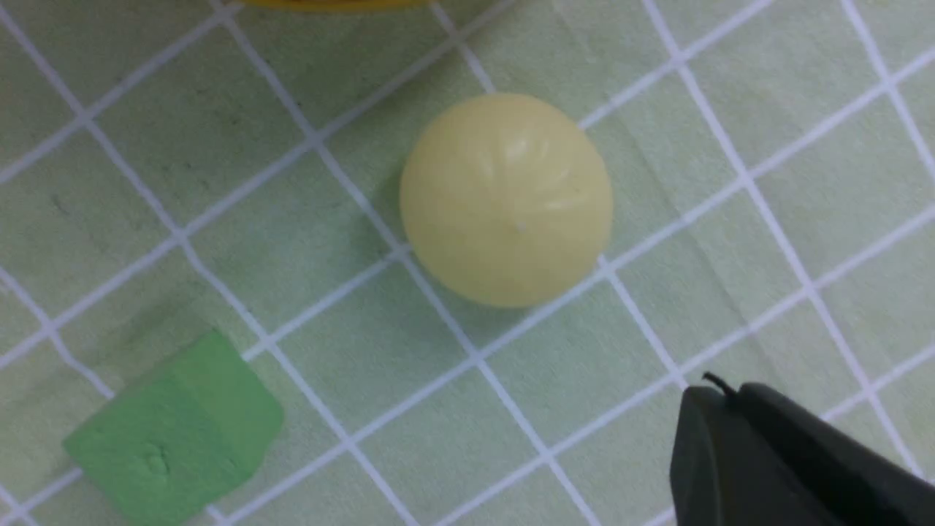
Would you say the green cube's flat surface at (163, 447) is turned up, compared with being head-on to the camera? No
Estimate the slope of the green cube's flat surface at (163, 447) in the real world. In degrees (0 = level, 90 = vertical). 2 degrees
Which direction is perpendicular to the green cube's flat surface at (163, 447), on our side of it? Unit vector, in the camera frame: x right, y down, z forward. x=0.03, y=0.19, z=-0.98
